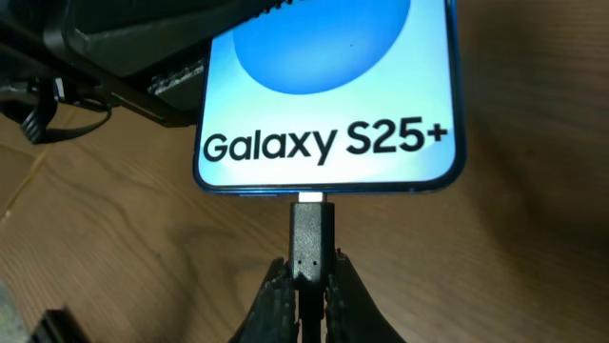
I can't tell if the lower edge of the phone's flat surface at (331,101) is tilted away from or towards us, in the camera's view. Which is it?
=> Towards.
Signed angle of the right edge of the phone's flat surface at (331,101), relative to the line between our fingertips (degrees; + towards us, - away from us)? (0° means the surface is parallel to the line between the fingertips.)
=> 17
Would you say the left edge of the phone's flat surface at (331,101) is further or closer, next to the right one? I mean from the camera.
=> Further.
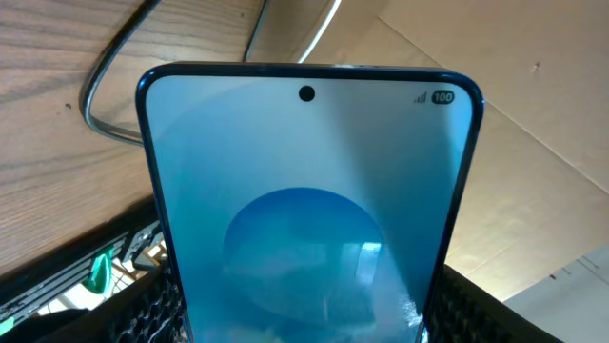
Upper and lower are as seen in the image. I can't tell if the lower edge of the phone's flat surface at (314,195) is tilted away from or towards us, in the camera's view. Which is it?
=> Away.
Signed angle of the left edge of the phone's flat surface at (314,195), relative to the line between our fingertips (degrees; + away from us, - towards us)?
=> 2
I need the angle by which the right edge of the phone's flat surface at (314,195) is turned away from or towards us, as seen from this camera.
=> 0 deg.
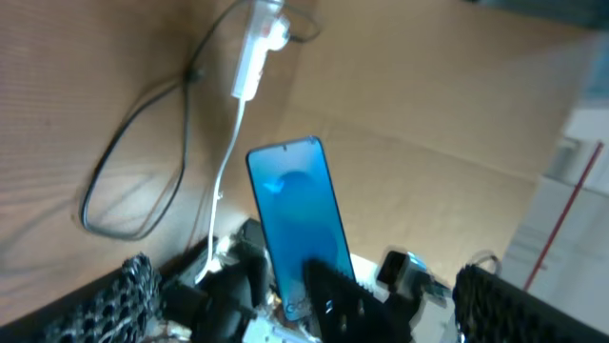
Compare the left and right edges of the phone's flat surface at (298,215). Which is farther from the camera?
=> Right.
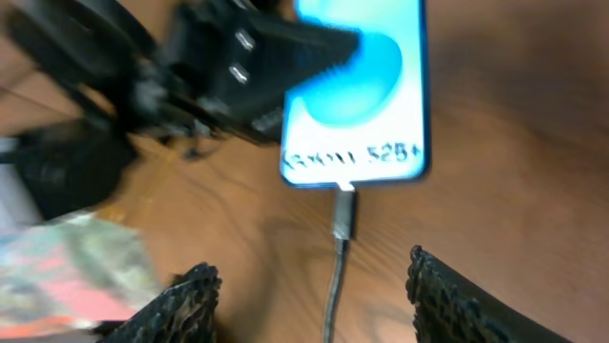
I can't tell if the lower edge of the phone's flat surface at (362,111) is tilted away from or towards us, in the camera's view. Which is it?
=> Towards.
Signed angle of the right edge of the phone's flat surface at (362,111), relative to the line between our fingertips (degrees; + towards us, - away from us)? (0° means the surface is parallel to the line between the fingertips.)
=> 31
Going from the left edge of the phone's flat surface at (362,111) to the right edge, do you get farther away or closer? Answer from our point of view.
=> Closer.
